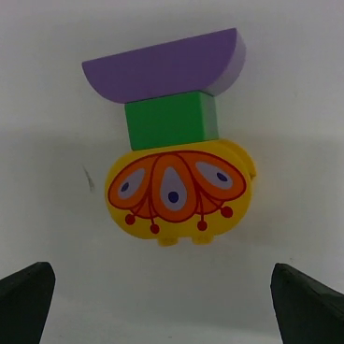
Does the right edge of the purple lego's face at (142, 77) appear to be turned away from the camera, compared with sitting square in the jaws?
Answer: Nope
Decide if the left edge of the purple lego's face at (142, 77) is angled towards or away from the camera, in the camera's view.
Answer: Away from the camera
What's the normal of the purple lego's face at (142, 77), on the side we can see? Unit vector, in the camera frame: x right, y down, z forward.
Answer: (-0.31, 0.11, -0.95)
